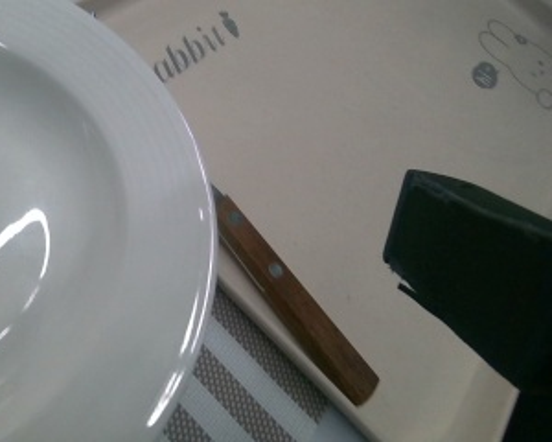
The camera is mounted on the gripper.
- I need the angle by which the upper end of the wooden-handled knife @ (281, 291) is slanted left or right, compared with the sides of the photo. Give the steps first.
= Ends: upper (209, 199); lower (367, 400)
Result: left by 38 degrees
